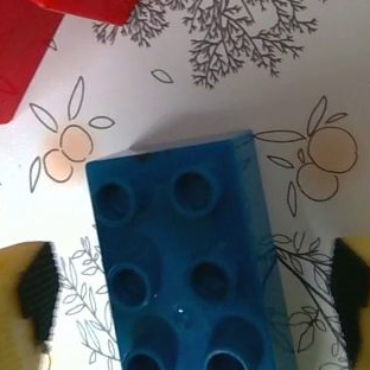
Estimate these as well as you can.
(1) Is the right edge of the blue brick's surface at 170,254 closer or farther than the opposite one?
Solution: closer
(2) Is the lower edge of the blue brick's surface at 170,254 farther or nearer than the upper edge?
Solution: farther
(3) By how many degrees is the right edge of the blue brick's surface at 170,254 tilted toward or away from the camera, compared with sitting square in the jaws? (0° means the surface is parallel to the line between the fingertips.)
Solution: 18° toward
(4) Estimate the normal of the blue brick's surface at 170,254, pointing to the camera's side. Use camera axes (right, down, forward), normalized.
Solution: [-0.32, 0.18, -0.93]
